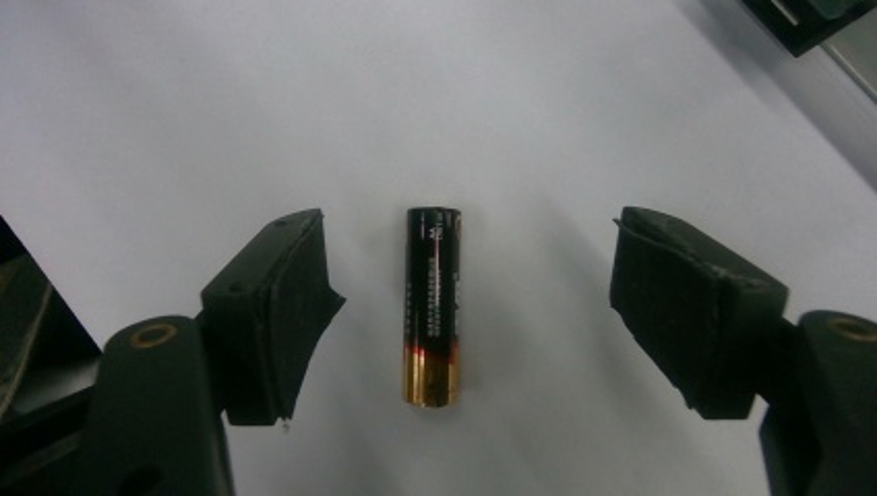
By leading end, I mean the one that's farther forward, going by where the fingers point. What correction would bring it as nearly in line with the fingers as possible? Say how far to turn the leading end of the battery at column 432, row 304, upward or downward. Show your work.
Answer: Ends: upper column 434, row 207; lower column 429, row 406
Axis, lower to upper (right, down, forward): (0.02, -1.00, -0.03)
Fingers: (-0.01, -0.31, 0.95)
Result: turn it downward by 74 degrees
